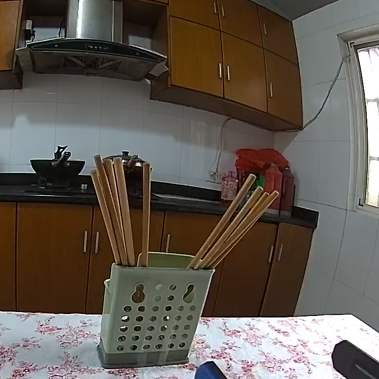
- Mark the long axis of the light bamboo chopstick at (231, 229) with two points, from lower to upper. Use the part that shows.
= (198, 269) and (261, 187)
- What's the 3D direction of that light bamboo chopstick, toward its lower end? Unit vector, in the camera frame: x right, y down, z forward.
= x=-0.57, y=0.81, z=0.15
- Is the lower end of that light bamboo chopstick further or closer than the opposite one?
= Further
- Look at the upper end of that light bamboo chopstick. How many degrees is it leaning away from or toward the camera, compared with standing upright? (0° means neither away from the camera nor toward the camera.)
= 5° toward
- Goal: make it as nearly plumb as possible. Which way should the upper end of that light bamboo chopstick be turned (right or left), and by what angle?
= Turn it 28° left
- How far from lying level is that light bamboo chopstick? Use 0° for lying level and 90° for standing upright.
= 61°
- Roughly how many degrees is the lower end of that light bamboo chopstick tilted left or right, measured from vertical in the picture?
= 38° left
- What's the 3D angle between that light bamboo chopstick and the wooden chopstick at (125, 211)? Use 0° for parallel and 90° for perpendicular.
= 37°
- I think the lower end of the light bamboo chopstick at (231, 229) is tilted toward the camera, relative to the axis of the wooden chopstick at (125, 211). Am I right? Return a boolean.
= True
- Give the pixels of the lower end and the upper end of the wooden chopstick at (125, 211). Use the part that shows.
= (131, 266) and (117, 157)
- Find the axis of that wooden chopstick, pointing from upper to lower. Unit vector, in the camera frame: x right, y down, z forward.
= x=-0.01, y=0.89, z=0.45
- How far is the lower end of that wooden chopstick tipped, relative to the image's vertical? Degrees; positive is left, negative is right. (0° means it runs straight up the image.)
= -8
